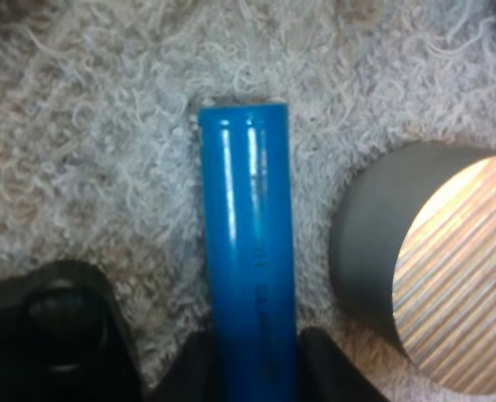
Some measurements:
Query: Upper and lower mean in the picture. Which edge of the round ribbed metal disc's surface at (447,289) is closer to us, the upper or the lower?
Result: Upper.
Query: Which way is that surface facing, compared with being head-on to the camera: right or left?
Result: Right.
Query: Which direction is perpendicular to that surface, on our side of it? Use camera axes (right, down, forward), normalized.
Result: [0.23, 0.18, -0.96]
